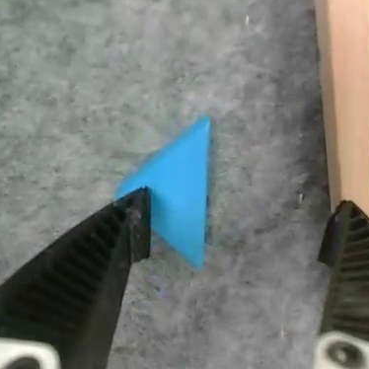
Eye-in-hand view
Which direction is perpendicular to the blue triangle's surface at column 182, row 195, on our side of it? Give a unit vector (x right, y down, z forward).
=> (-0.04, 0.48, -0.88)
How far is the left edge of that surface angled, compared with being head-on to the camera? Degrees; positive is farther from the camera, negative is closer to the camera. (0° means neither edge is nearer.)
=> 3
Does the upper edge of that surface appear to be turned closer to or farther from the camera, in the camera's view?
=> closer
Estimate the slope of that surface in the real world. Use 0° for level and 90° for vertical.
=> 8 deg
